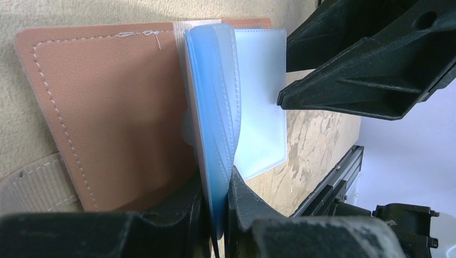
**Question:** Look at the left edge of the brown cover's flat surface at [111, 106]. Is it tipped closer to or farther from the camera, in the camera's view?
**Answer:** Closer to the camera

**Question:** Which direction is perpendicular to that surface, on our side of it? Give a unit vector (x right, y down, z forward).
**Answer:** [0.73, 0.16, -0.66]

